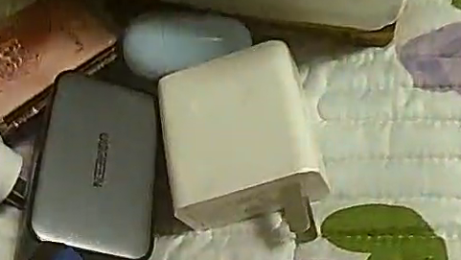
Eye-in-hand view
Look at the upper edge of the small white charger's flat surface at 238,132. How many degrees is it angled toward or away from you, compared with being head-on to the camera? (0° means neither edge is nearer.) 24° away from me
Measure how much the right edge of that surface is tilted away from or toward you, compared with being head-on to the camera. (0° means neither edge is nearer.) 16° toward me
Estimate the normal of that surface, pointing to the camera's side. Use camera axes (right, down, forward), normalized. x=-0.27, y=-0.39, z=-0.88
